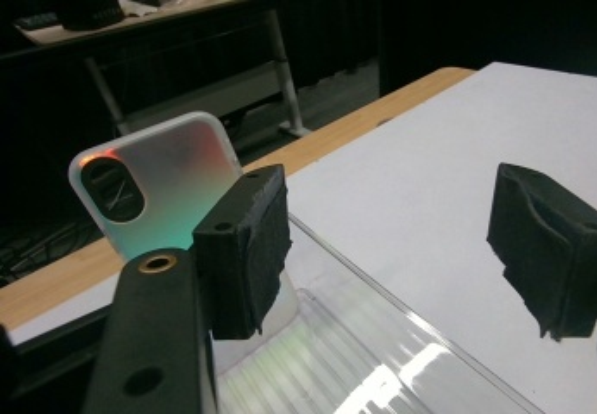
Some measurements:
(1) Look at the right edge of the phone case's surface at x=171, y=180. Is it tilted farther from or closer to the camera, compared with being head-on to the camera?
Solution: farther from the camera
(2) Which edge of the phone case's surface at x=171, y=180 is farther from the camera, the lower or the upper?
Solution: the lower edge
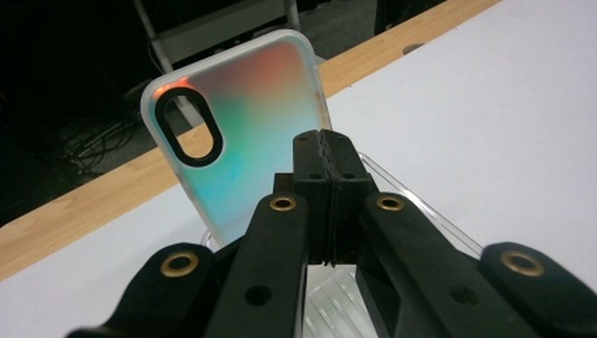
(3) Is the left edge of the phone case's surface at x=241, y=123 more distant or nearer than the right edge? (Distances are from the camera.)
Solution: nearer
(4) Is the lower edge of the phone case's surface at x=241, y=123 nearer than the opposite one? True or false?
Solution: false
